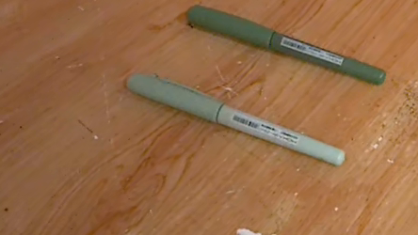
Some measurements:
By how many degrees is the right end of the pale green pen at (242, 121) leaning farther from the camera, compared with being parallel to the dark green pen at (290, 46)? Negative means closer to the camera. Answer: 0
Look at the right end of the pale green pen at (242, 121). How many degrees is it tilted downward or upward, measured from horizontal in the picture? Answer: down by 21 deg
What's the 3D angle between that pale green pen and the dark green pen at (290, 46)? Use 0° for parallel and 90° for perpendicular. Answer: 2 deg
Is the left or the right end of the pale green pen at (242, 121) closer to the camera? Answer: right
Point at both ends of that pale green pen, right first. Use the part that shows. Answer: (344, 160) and (129, 78)
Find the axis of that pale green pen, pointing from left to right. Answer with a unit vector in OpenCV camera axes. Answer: [0.89, 0.34, -0.30]
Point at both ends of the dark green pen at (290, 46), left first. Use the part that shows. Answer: (187, 11) and (385, 78)
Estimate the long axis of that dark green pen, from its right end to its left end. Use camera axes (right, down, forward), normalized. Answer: [-0.91, -0.30, 0.30]
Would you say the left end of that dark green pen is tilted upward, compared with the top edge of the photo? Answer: yes
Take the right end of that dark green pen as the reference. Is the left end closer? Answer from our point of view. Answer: no
